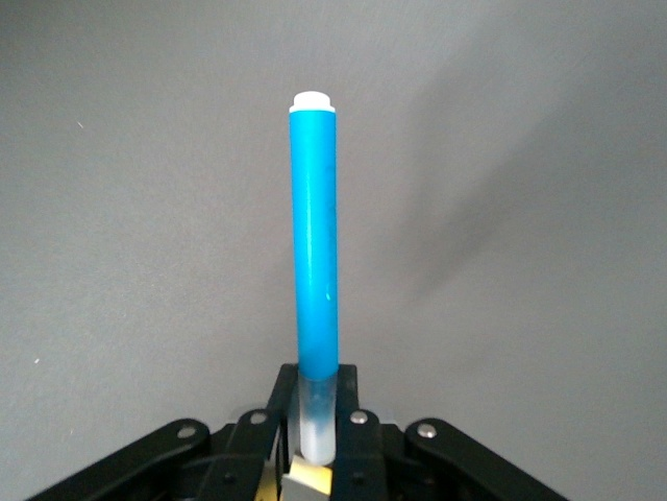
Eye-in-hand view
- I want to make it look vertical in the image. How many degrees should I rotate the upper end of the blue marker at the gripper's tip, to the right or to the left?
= Turn it to the right by 1 degree.
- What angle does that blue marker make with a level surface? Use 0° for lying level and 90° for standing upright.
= 3 degrees.
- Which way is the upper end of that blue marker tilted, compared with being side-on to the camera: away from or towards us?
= Towards us.
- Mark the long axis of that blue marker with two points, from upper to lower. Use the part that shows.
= <313, 92> and <318, 464>
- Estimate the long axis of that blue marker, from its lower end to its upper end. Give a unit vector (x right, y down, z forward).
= [0.00, -0.98, -0.22]
